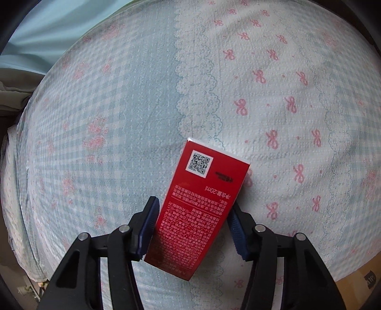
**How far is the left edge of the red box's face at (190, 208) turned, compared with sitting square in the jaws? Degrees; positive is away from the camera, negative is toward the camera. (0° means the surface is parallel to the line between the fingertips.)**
10

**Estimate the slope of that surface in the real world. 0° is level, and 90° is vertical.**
3°

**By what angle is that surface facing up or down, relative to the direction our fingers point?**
14° up

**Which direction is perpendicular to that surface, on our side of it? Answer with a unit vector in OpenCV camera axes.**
(-0.18, -0.03, -0.98)

